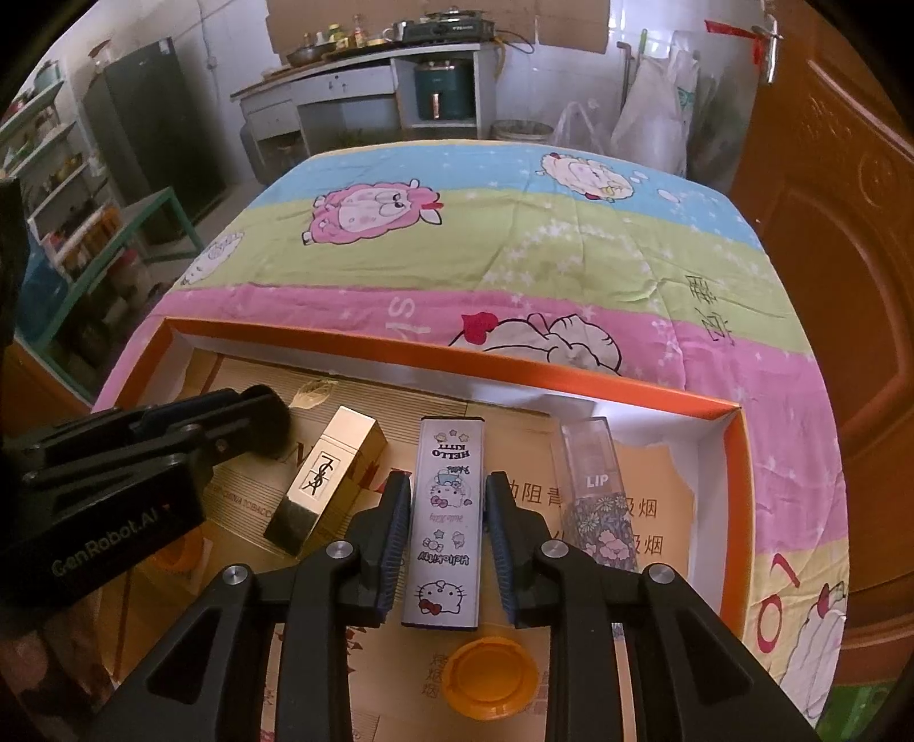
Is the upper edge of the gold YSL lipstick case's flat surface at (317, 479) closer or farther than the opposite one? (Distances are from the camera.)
farther
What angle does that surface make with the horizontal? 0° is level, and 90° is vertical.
2°
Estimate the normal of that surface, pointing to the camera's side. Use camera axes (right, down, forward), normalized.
(-0.02, -0.57, -0.82)
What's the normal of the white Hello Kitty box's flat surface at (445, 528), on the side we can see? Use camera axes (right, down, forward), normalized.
(-0.03, -0.61, -0.79)
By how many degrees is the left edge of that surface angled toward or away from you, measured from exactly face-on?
away from me by 3°
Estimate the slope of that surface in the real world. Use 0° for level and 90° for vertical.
3°
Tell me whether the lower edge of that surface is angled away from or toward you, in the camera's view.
toward me
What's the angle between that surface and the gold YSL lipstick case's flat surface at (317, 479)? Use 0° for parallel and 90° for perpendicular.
3°
